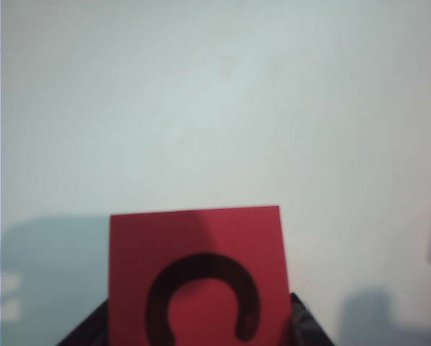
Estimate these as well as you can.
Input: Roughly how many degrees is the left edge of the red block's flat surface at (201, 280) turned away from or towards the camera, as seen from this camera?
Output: 0°
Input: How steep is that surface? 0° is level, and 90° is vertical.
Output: 2°
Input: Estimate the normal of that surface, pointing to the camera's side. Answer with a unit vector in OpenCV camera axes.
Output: [0.05, -0.27, -0.96]
